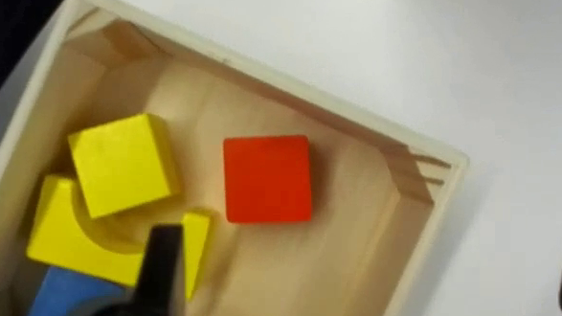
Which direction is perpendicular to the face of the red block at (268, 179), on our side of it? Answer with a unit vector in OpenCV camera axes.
(0.01, 0.01, -1.00)

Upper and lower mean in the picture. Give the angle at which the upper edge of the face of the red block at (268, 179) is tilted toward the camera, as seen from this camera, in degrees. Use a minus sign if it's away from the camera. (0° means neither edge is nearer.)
2

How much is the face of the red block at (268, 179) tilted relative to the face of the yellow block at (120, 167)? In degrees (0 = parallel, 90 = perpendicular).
1 degree

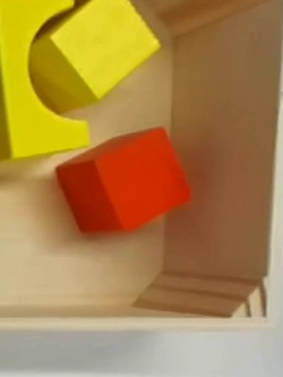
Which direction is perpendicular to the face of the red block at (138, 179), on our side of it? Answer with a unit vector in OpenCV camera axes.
(0.53, -0.06, -0.85)

